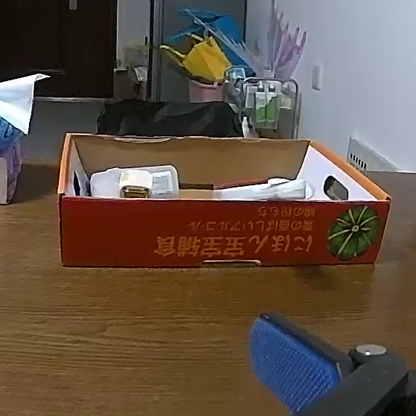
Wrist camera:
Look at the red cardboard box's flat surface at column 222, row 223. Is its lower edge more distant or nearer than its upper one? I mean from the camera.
more distant

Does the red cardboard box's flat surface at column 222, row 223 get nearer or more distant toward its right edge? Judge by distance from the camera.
more distant

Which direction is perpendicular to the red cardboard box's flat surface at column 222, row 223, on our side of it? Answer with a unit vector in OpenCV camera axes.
[0.19, 0.42, -0.89]

